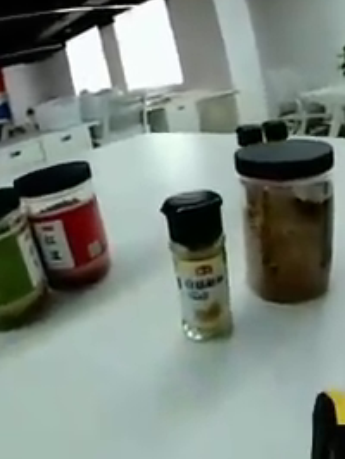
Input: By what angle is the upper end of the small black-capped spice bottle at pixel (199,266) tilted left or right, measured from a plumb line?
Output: 0°
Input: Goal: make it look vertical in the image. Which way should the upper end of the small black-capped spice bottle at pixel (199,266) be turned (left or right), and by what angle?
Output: turn it 8° right
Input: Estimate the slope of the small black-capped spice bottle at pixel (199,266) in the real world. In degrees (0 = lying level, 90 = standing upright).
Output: 89°
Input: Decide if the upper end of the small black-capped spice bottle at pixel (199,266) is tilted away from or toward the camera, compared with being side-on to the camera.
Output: toward
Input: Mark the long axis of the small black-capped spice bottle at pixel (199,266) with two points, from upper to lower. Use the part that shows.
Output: (188,191) and (208,340)
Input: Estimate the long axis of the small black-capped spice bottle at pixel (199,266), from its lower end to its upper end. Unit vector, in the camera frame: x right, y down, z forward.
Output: (-0.16, -0.92, -0.37)
